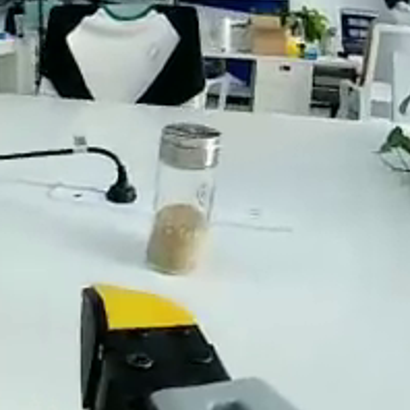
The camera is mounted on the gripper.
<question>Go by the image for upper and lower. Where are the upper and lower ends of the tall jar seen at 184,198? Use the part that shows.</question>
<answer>191,123 and 173,272</answer>
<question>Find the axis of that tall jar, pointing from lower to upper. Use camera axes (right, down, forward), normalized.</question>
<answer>(0.11, -0.91, -0.40)</answer>
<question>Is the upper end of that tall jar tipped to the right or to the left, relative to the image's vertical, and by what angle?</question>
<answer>7 degrees to the right</answer>
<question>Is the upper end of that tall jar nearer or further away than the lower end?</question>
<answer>nearer</answer>
